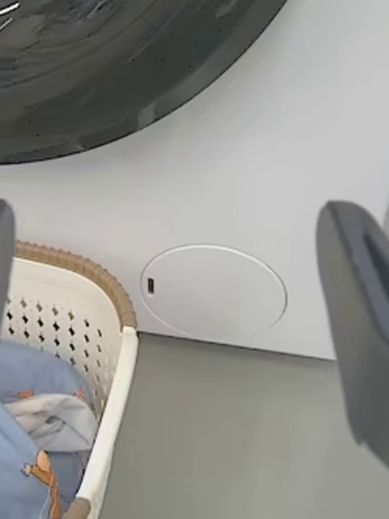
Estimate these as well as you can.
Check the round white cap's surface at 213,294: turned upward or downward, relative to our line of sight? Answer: down
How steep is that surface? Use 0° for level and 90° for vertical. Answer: 88°
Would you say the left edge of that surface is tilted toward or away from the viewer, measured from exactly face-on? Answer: away
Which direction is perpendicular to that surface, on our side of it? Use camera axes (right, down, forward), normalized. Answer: (-0.13, 0.74, -0.66)
